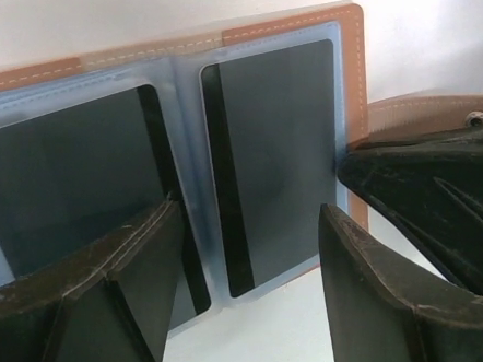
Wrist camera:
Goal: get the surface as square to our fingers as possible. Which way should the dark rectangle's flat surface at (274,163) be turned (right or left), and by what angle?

Turn it left by 33 degrees.

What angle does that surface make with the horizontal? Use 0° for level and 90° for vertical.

1 degree.

